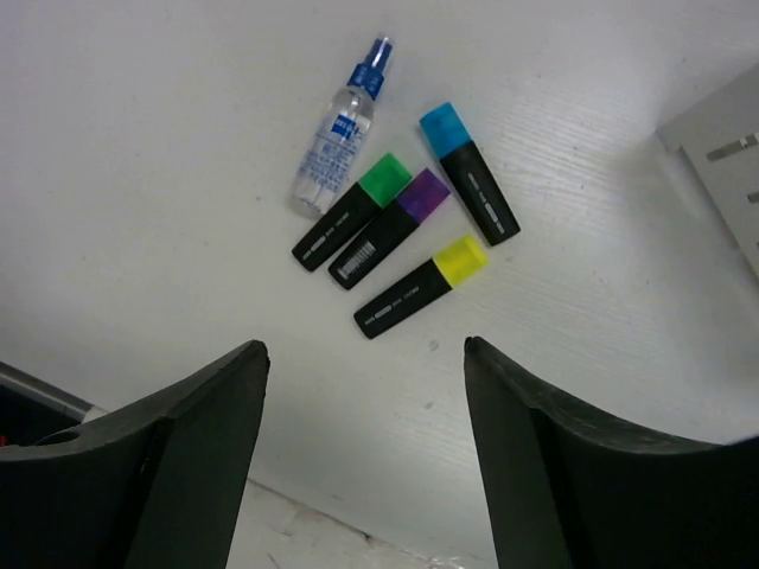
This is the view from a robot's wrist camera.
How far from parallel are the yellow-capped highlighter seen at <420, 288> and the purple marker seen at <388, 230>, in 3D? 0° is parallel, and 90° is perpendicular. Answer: 9°
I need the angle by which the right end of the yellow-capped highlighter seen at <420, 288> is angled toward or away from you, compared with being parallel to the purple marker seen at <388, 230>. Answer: 0°
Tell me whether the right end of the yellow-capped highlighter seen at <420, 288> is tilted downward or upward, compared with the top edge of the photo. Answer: Upward
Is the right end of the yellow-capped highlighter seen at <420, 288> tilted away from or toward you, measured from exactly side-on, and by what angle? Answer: Toward me by 8°
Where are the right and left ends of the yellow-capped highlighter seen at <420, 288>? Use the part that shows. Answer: <481, 247> and <360, 328>
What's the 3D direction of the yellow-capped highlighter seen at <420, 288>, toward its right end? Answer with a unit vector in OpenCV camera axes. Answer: [0.80, -0.56, -0.20]
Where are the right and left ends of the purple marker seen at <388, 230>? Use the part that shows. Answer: <440, 179> and <337, 281>
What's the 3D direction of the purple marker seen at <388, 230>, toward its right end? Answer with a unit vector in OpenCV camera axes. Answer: [0.71, -0.68, -0.18]
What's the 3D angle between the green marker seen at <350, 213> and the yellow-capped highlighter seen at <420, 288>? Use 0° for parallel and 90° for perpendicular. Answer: 8°
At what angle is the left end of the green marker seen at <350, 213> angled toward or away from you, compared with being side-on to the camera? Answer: Away from me by 7°
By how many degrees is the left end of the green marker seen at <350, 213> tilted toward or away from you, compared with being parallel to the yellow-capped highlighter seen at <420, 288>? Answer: Toward me by 3°
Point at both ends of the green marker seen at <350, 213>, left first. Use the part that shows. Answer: <300, 262> and <401, 164>
